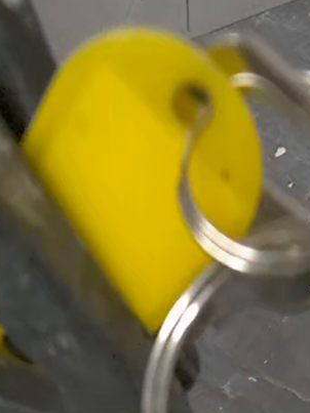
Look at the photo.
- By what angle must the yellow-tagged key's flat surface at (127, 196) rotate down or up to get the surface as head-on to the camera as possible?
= turn it up by 20 degrees
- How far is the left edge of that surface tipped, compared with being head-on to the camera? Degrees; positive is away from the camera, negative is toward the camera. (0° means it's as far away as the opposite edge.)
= 5
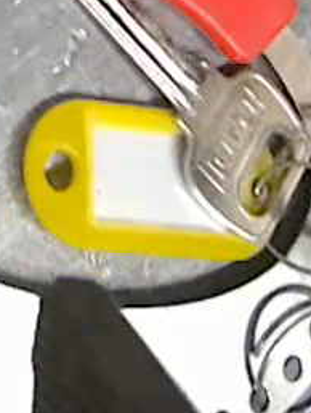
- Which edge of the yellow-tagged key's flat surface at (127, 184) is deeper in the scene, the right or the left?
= the right edge
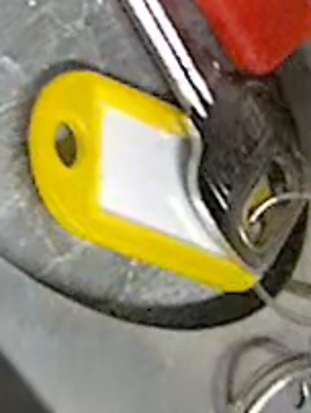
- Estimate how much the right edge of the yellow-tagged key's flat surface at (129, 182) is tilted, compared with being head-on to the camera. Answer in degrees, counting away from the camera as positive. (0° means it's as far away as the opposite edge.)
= 48
